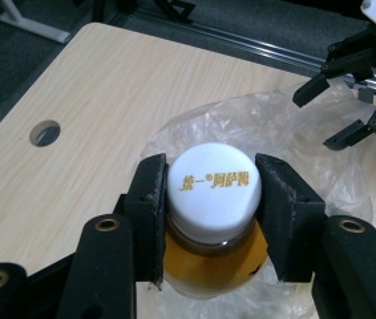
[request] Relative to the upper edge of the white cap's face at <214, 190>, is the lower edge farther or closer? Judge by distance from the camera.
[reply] closer
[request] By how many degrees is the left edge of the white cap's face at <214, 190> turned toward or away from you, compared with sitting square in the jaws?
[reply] 0°
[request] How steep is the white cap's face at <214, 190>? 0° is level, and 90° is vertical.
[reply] 7°
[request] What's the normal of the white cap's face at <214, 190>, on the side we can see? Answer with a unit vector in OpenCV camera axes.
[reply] x=0.01, y=-0.53, z=-0.85
